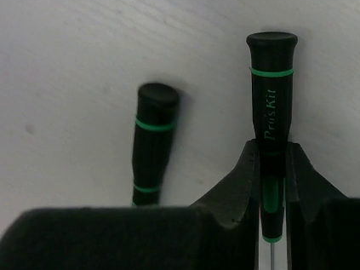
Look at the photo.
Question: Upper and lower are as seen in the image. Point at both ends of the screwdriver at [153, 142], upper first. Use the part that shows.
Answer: [161, 83] and [144, 205]

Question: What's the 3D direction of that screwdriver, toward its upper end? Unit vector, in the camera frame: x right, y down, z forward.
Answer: [0.14, -0.83, -0.54]

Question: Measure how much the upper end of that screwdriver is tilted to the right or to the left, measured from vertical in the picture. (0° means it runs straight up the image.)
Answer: 8° right

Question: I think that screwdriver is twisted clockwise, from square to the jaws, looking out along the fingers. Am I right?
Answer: Yep

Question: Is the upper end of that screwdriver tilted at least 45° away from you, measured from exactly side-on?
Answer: Nope

